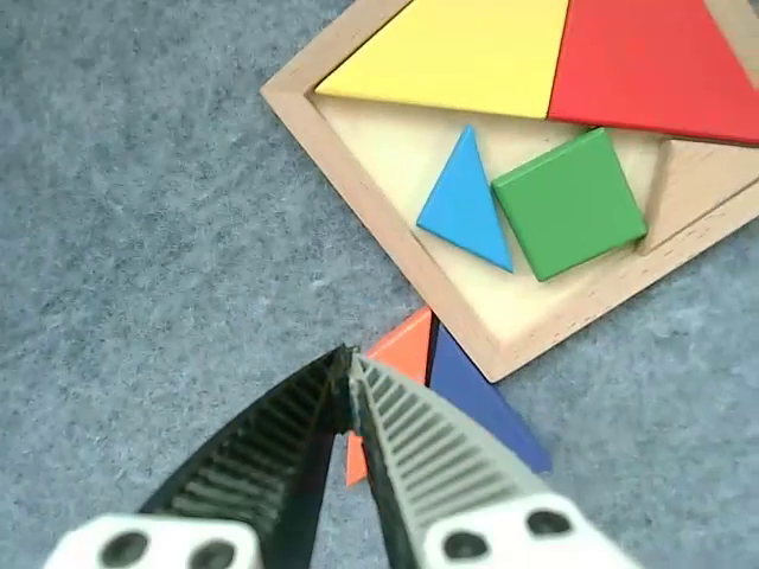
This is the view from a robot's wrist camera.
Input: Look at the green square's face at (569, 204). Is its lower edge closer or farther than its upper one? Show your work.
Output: Normal (right, down, forward): (-0.10, 0.27, -0.96)
Result: farther
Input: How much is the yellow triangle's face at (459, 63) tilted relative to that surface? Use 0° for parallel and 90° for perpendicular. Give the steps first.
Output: Normal (right, down, forward): (-0.11, 0.26, -0.96)
Other normal: (-0.10, 0.27, -0.96)
Result: 1 degree
